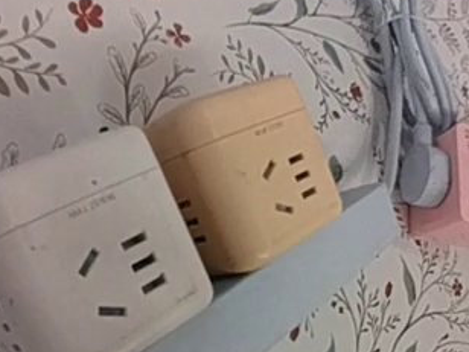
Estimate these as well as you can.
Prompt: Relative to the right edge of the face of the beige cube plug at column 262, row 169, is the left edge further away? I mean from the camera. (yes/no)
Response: no

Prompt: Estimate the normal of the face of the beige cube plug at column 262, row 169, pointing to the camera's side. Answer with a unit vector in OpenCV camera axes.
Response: (0.60, -0.18, -0.78)

